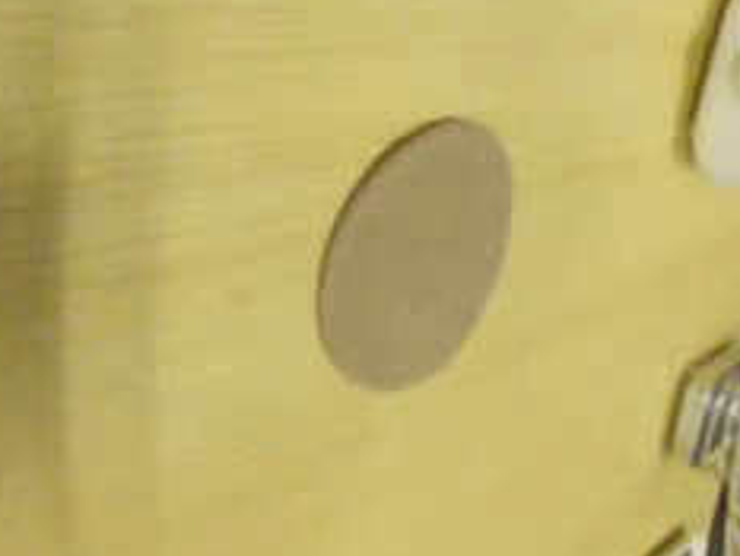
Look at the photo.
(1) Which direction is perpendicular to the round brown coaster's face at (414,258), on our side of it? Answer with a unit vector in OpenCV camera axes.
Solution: x=0.73, y=0.36, z=-0.58
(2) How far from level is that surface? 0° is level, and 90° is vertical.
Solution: 1 deg
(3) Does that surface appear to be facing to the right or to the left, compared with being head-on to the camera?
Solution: To the right
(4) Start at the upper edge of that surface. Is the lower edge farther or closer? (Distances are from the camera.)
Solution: Farther
